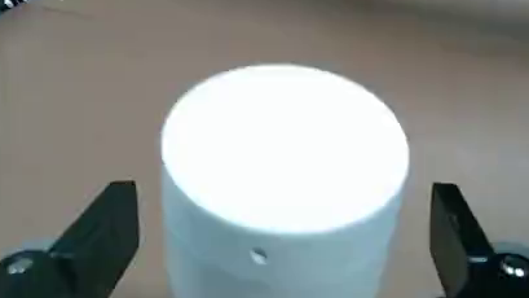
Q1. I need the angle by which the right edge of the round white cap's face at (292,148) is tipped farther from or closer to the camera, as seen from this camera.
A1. 6° farther from the camera

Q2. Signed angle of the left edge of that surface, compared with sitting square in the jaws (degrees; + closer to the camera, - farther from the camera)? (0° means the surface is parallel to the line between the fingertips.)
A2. 6

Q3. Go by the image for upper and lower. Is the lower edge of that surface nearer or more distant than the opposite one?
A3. nearer

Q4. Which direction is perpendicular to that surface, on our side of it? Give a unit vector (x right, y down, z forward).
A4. (0.04, -0.74, -0.67)

